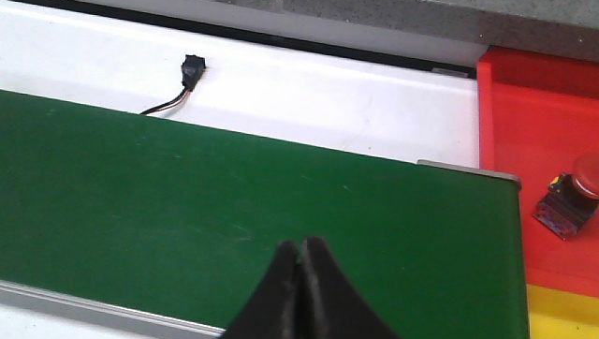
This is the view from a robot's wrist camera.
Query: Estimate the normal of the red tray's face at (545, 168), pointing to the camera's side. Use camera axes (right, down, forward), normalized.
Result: [0.06, -0.53, -0.84]
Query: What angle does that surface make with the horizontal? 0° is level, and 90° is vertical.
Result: 2°
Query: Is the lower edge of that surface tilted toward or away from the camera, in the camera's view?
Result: toward the camera
